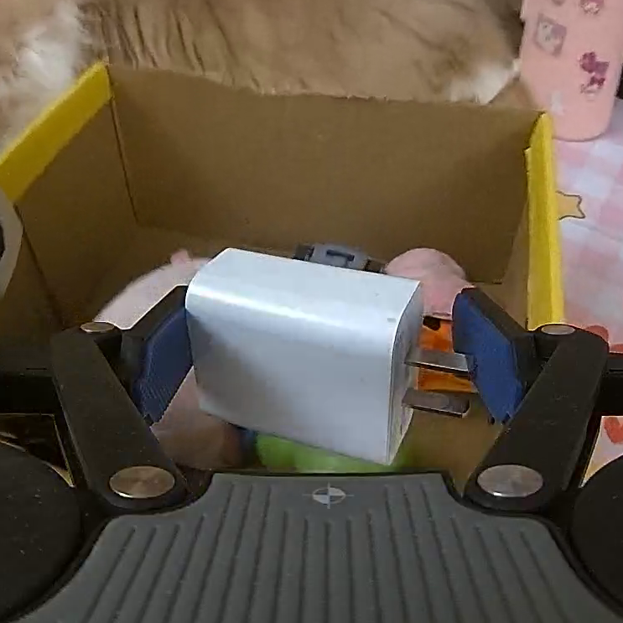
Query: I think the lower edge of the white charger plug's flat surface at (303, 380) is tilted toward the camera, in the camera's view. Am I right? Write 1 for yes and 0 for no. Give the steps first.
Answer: Normal (right, down, forward): x=-0.33, y=0.59, z=-0.74
Result: 0
